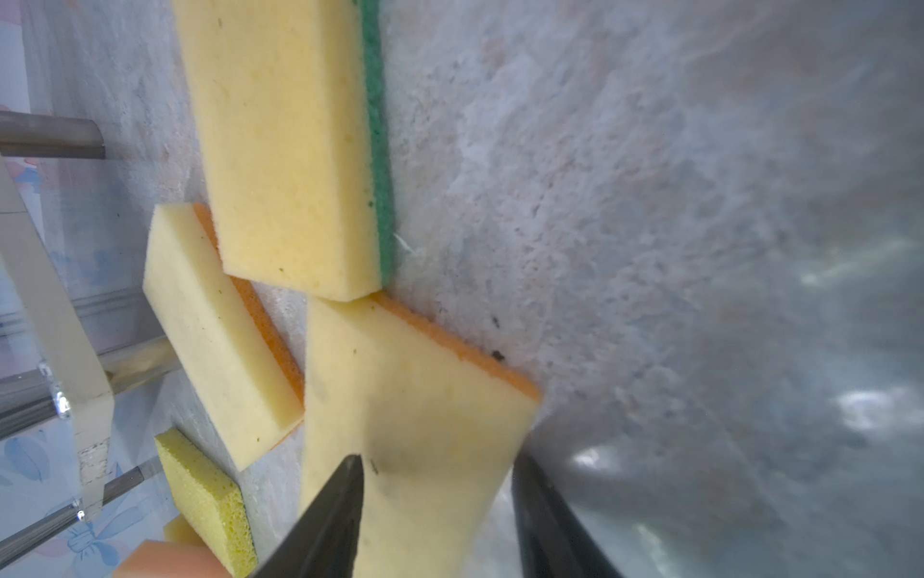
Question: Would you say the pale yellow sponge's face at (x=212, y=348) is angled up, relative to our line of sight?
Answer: No

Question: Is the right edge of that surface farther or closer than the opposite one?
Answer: Closer

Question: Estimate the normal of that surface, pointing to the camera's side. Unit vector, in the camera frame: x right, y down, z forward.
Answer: [-0.47, 0.24, -0.85]

